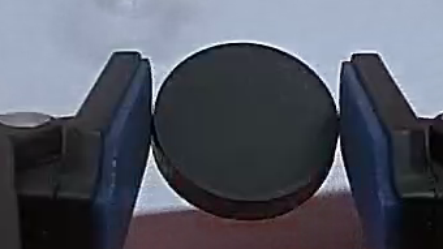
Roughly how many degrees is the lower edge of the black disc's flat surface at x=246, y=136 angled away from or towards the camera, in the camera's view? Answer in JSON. {"direction": "towards", "degrees": 33}
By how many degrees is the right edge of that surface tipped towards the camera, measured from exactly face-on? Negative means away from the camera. -2
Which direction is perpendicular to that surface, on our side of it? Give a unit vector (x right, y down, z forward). (0.01, -0.55, -0.83)
